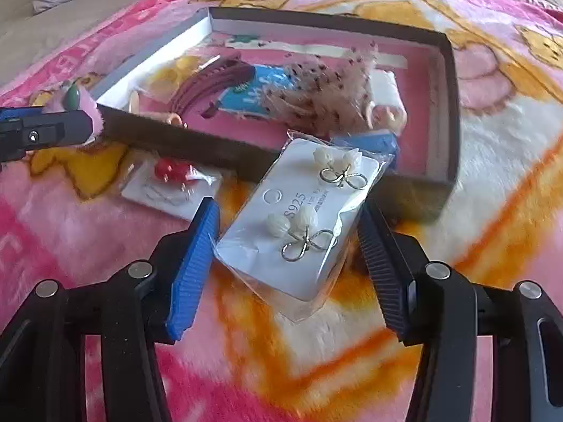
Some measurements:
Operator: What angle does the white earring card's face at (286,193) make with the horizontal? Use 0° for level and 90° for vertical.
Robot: 5°
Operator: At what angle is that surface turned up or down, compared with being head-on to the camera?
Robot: up by 38°
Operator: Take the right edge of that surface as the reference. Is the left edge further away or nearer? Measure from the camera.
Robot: further away
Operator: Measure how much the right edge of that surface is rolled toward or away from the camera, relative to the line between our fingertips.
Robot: toward by 8°
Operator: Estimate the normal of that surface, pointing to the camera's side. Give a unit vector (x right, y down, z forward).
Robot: (-0.15, -0.56, -0.81)
